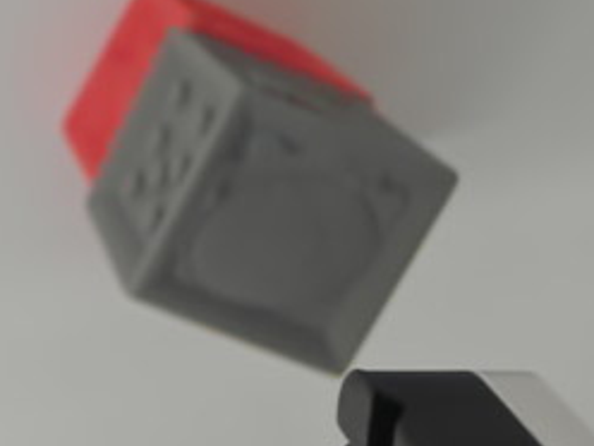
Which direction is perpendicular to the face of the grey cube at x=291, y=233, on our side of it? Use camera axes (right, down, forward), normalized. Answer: [0.33, 0.37, -0.87]
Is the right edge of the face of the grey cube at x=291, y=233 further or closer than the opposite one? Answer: further
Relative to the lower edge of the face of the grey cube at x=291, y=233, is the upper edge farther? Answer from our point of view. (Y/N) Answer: N
